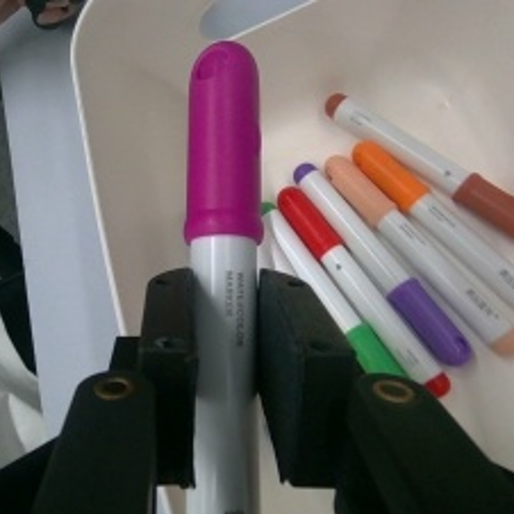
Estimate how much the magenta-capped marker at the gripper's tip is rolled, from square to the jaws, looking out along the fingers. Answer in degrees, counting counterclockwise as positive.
-3
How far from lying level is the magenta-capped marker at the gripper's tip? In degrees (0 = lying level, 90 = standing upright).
0°
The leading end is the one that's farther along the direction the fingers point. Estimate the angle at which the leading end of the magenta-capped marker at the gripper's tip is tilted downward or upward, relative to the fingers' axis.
Upward by 62°
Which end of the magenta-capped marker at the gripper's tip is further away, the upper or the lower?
The upper end
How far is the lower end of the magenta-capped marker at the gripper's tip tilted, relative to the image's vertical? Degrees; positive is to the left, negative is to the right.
2
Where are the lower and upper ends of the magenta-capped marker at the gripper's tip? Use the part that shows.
(222, 242) and (228, 41)
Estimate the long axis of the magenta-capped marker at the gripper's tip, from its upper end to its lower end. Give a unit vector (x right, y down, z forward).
(-0.01, 0.98, -0.22)
